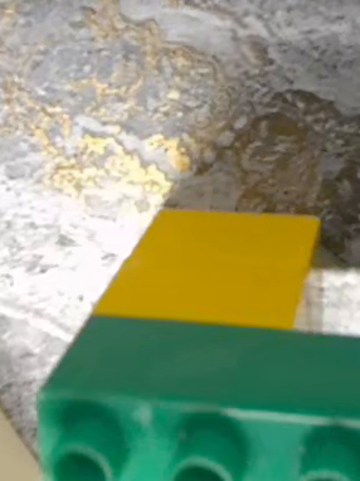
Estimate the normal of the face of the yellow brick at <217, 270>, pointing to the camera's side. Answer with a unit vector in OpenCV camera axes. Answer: x=0.02, y=-0.92, z=-0.38
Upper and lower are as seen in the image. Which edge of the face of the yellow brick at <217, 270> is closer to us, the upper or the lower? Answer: lower
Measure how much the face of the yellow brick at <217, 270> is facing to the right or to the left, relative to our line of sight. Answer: right by 5 degrees
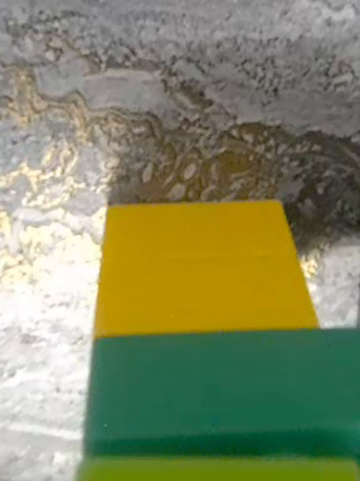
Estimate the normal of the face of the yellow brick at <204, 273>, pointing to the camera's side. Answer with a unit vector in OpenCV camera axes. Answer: x=-0.05, y=-0.88, z=-0.47
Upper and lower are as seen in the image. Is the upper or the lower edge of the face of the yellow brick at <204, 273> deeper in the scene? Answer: upper
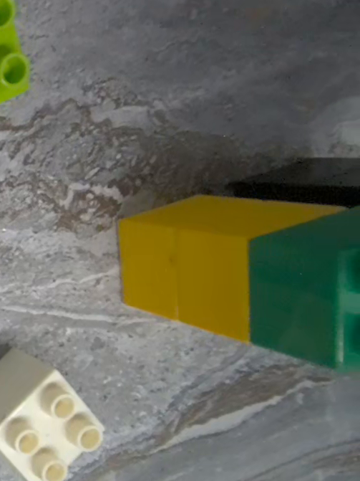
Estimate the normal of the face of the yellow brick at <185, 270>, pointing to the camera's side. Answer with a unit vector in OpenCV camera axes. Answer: x=-0.71, y=0.21, z=-0.67
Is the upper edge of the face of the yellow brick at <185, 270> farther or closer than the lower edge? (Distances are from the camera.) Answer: closer
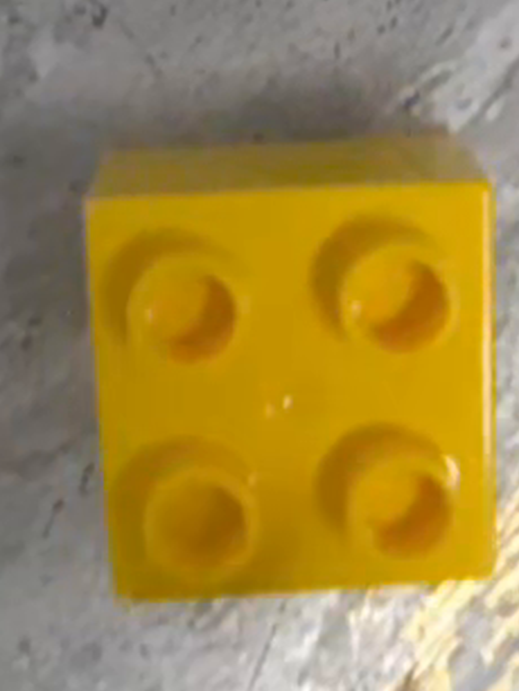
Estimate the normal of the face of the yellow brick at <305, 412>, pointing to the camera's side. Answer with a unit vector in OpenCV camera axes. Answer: x=0.02, y=0.31, z=-0.95
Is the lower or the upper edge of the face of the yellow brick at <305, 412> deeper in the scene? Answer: lower
